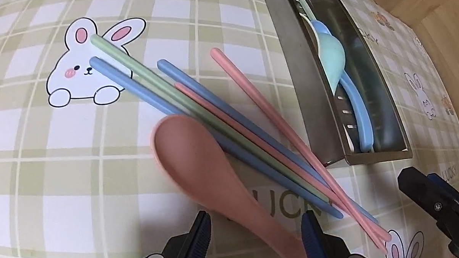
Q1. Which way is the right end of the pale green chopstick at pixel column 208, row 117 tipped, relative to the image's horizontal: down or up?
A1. down

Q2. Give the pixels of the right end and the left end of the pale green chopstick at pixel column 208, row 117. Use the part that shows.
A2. column 328, row 201 and column 90, row 36

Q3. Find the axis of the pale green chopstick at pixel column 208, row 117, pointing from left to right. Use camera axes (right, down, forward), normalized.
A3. (0.82, 0.57, -0.01)

